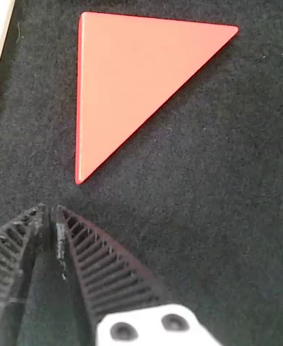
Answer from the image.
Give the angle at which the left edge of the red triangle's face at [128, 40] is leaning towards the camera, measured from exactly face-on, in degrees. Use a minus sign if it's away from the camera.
17
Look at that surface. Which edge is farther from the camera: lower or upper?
the upper edge
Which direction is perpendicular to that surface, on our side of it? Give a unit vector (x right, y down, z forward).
[0.31, -0.17, -0.94]
